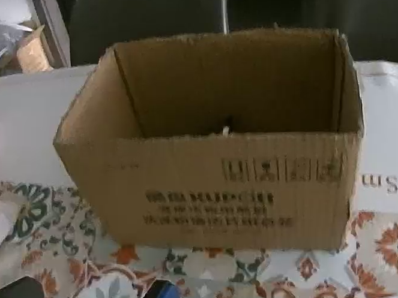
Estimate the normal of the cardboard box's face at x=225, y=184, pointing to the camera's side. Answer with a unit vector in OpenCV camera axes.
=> (-0.18, 0.72, -0.67)
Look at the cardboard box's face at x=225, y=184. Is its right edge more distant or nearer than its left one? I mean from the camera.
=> nearer
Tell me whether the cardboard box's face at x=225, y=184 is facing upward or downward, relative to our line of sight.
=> down
